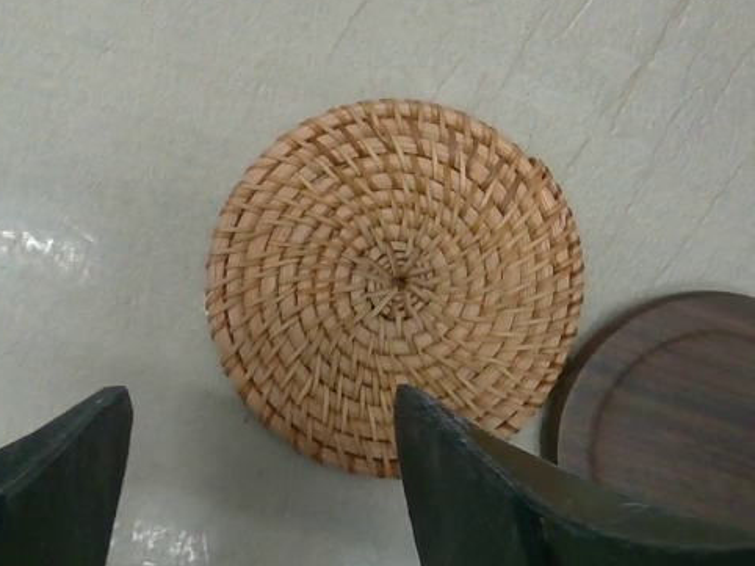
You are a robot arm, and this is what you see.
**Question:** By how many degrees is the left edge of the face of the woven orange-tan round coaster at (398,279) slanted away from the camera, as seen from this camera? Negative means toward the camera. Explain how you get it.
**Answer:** Normal (right, down, forward): x=0.15, y=-0.06, z=-0.99
Result: -11

